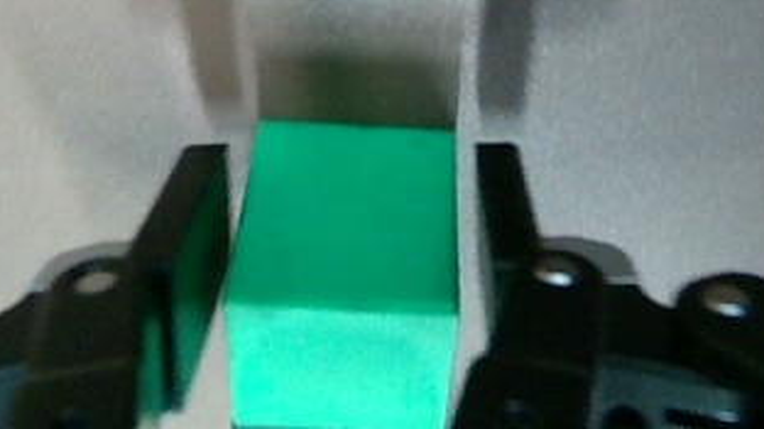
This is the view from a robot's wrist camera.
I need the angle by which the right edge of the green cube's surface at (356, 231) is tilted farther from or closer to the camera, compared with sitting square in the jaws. farther by 4°
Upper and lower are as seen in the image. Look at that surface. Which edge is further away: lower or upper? upper
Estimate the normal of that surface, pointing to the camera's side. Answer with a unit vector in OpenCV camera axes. [0.04, -0.62, -0.78]
